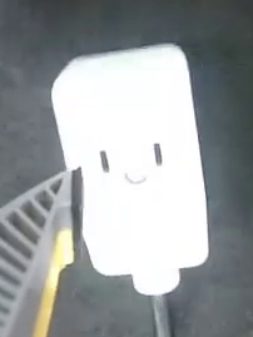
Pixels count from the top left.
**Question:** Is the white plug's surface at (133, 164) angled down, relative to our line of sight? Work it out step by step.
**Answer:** Normal (right, down, forward): [-0.06, 0.45, -0.89]
Result: yes

